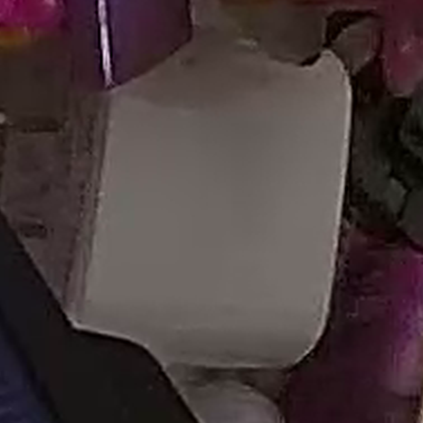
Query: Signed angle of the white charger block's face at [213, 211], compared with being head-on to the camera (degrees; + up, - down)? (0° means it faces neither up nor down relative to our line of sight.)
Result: -6
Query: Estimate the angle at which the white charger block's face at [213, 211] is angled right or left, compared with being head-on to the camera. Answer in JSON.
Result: {"direction": "right", "degrees": 42}
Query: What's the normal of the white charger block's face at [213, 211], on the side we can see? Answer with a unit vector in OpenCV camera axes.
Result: [0.67, 0.08, -0.74]
